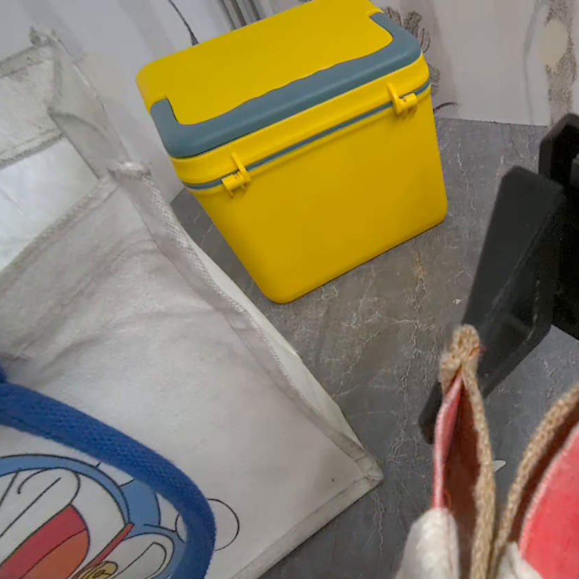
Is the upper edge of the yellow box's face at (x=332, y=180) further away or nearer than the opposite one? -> Nearer
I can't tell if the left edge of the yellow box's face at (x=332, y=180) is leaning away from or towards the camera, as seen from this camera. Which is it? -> Towards
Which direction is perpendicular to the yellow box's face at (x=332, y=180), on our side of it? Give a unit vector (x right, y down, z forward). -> (0.26, 0.53, -0.80)
